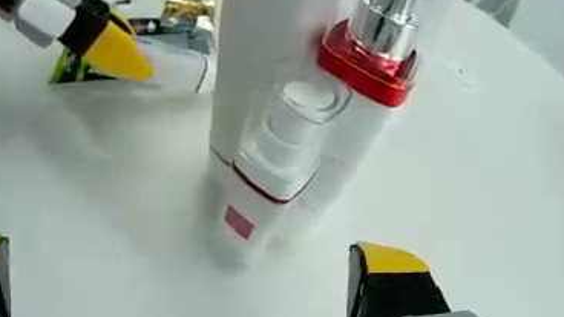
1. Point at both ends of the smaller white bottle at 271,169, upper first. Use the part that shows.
307,76 and 228,259
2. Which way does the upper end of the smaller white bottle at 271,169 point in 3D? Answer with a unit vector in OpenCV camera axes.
(0.30, -0.69, -0.66)
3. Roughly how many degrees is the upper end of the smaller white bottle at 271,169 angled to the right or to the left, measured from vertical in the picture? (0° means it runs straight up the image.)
To the right by 23 degrees
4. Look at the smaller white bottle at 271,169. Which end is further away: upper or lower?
The lower end
